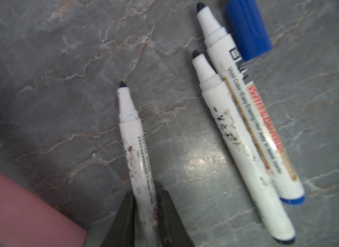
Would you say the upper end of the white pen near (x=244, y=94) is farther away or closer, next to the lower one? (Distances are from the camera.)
closer
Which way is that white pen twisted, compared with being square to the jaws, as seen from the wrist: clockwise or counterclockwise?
CCW
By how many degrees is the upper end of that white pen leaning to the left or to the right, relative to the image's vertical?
27 degrees left
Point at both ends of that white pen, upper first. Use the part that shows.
(x=198, y=2) and (x=299, y=204)
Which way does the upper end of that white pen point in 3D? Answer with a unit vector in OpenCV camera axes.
(-0.48, -0.87, -0.13)
